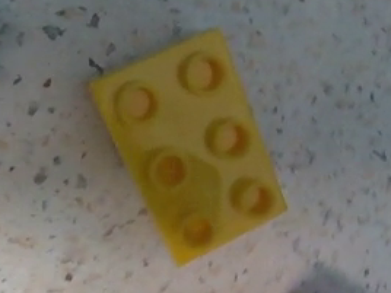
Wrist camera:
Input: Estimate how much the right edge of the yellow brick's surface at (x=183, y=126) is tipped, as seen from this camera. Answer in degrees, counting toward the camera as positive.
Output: -14
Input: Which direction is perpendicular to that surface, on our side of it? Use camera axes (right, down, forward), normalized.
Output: [0.27, 0.10, -0.96]
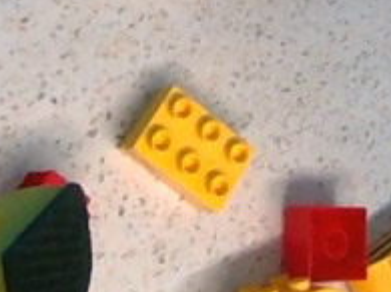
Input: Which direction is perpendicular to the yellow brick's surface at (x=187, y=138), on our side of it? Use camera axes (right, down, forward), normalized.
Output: [0.40, -0.02, -0.92]
